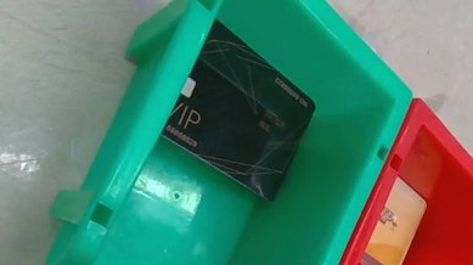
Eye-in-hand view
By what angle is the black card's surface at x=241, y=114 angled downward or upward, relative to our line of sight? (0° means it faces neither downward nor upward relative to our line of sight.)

6° upward.

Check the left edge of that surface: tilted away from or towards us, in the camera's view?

Towards us.

